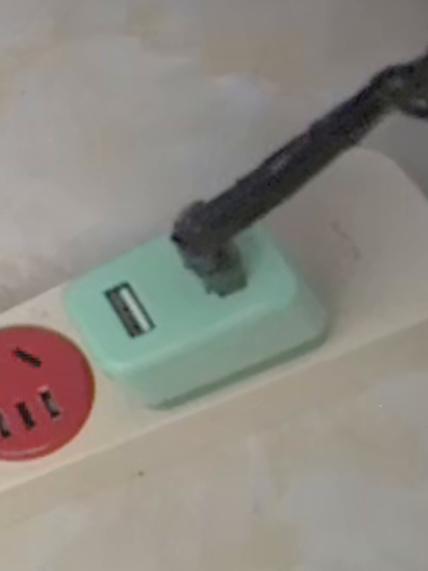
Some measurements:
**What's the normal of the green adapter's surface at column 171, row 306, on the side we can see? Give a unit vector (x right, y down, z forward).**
[-0.27, -0.38, -0.89]

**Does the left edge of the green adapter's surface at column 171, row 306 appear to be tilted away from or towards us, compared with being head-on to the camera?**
away

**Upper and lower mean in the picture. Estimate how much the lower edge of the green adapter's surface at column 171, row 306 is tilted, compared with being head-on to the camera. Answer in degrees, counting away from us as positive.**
-22

